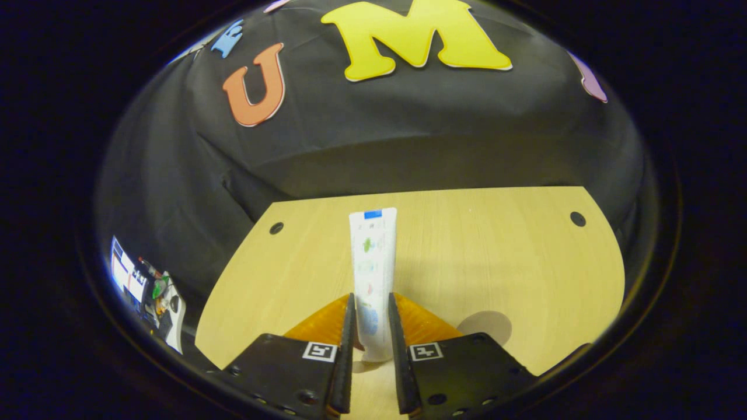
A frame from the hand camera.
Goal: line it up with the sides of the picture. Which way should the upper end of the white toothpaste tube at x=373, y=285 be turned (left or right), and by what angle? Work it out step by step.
Ends: upper x=374, y=207; lower x=372, y=362
Result: turn it left by 1 deg
